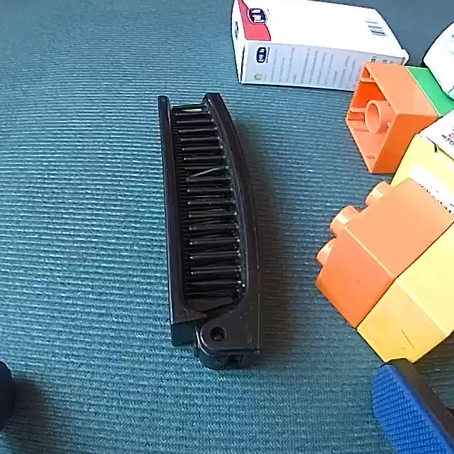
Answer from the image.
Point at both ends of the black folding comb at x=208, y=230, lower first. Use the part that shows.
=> x=222, y=368 and x=193, y=91
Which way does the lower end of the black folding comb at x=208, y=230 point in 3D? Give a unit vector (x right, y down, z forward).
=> (0.11, 0.82, -0.57)
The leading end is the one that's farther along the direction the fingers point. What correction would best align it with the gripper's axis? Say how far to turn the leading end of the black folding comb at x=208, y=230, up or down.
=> turn it 41° down
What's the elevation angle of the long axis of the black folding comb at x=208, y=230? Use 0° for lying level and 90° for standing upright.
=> 2°
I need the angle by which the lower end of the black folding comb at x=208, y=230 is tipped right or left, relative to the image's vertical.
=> 6° right
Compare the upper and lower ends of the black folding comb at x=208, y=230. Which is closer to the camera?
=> the lower end
